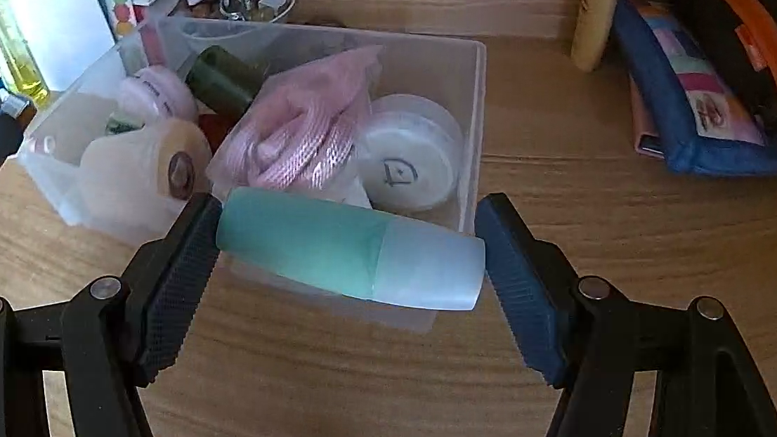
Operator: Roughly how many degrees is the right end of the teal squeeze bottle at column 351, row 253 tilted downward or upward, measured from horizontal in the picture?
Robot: 13 degrees downward.
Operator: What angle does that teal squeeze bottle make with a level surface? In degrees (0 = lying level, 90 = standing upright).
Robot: 6 degrees.
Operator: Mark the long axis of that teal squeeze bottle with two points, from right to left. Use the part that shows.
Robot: column 485, row 279 and column 219, row 217
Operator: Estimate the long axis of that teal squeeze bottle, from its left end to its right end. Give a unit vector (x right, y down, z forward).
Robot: x=0.98, y=0.21, z=-0.03
